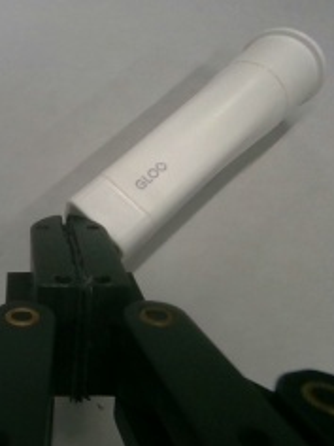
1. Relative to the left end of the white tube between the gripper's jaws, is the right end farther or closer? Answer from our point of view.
farther
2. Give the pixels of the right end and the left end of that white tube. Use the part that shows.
(312, 41) and (90, 237)
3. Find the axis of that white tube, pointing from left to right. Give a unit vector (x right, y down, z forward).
(0.65, -0.63, 0.42)
